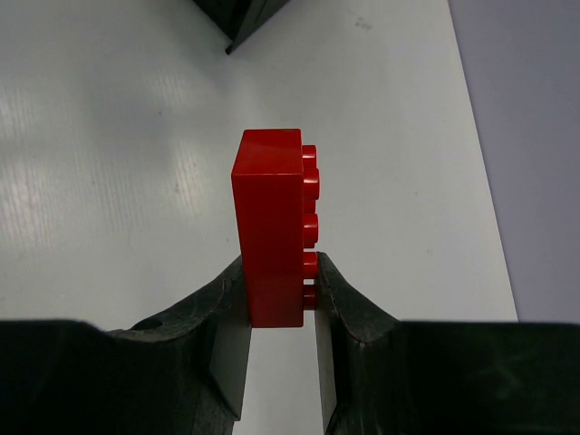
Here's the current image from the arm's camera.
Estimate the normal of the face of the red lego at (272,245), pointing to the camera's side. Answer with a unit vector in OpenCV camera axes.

[-0.01, 0.59, -0.81]

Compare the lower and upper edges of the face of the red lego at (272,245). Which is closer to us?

The upper edge.

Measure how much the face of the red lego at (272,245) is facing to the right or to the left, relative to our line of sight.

To the left by 4°.

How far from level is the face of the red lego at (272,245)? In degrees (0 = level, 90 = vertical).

46°.

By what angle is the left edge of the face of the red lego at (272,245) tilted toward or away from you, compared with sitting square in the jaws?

Toward me by 1°.

